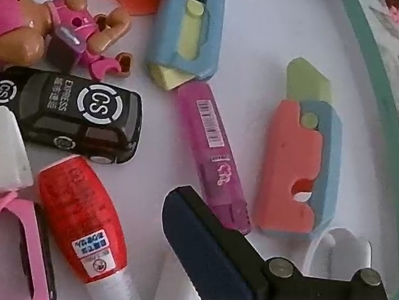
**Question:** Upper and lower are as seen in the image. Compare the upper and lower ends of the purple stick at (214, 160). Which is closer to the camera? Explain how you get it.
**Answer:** Ends: upper (185, 84); lower (237, 237)
Axis, lower to upper (right, down, forward): x=-0.32, y=-0.86, z=0.39
Result: lower

